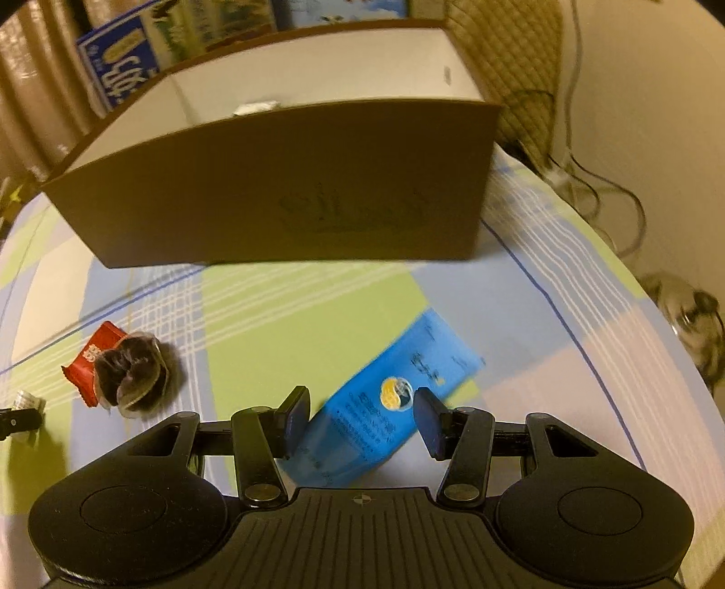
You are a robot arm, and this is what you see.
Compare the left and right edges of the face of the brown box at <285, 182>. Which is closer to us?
The right edge.
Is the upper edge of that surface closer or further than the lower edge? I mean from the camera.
Closer.
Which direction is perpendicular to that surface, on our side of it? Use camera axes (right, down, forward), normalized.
x=-0.08, y=0.84, z=-0.54
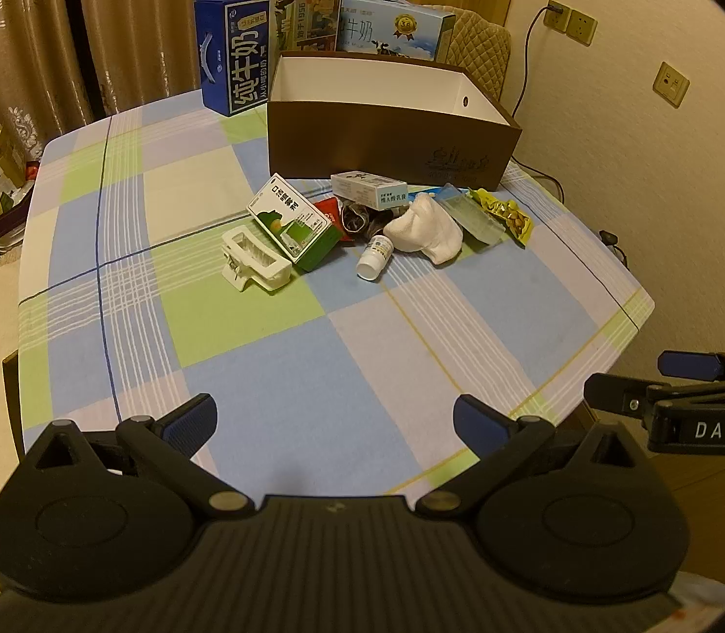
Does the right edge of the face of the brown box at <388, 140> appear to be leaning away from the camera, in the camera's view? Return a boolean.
True
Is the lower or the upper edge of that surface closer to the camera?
The upper edge.
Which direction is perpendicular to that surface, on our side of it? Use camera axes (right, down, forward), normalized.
x=0.09, y=0.85, z=-0.51
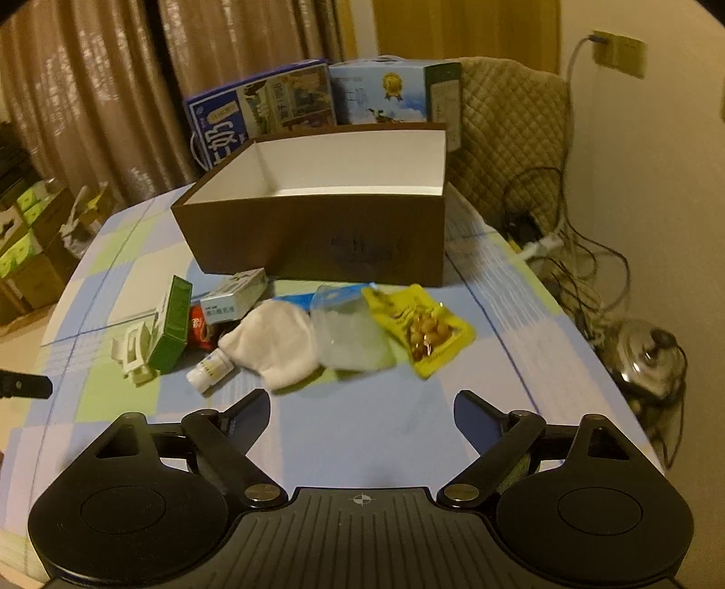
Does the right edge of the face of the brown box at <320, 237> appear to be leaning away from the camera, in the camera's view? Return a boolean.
False
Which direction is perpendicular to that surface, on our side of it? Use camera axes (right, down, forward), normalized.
x=-0.23, y=0.71, z=-0.66
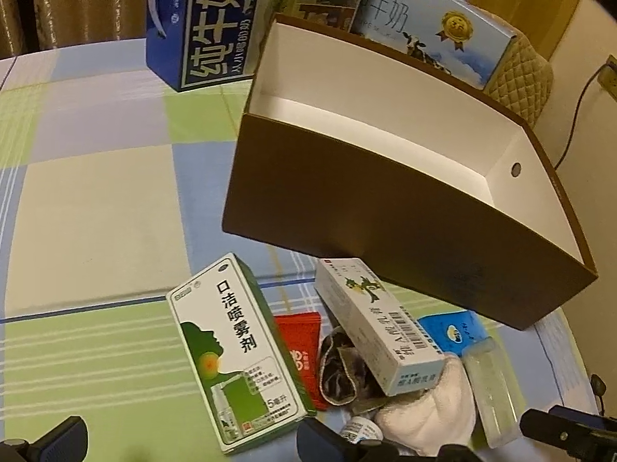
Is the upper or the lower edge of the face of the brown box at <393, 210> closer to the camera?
The upper edge.
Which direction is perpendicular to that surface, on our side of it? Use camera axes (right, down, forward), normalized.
x=-0.10, y=0.75, z=-0.66
